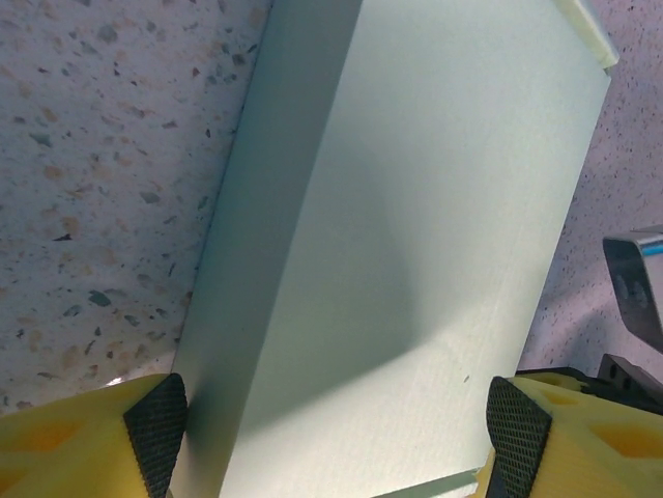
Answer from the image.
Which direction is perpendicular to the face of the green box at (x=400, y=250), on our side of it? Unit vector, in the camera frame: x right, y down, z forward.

[0.54, 0.21, -0.81]

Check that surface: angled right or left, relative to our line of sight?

Right

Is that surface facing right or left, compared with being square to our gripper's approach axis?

Right

